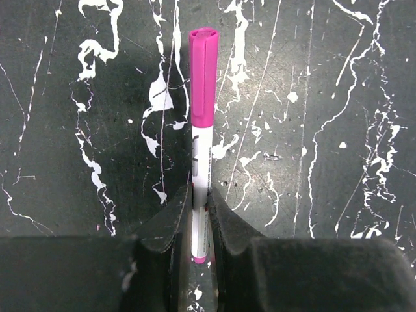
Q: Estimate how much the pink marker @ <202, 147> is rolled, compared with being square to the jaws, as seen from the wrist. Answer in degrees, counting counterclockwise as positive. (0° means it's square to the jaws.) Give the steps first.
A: Ends: upper <206, 28>; lower <198, 262>
Axis, lower to upper (right, down, forward): (0.04, -0.83, -0.56)
Fingers: (0.00, -0.76, 0.65)
Result: -2
